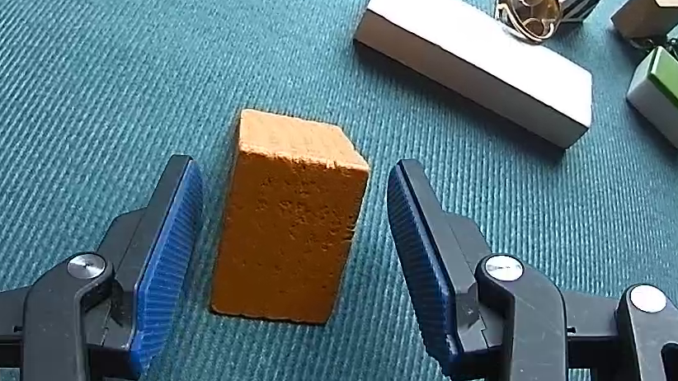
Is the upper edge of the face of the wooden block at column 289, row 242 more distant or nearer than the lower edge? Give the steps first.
Normal (right, down, forward): x=0.20, y=0.40, z=-0.89
Result: nearer

